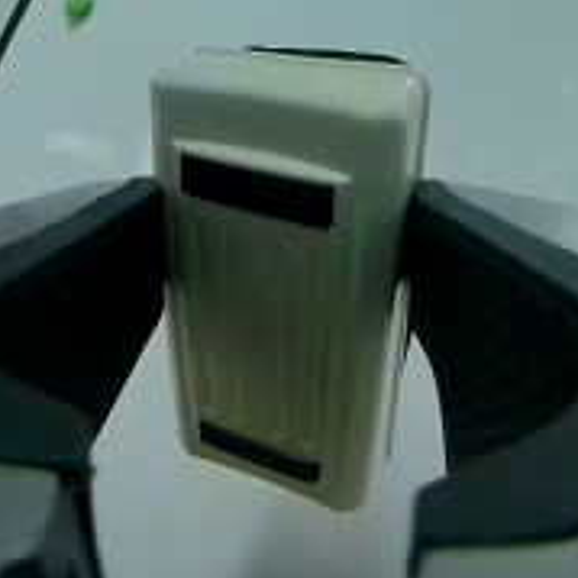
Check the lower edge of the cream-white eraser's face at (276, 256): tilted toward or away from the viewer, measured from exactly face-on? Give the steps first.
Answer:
Normal (right, down, forward): x=-0.34, y=0.56, z=-0.76
Result: Away
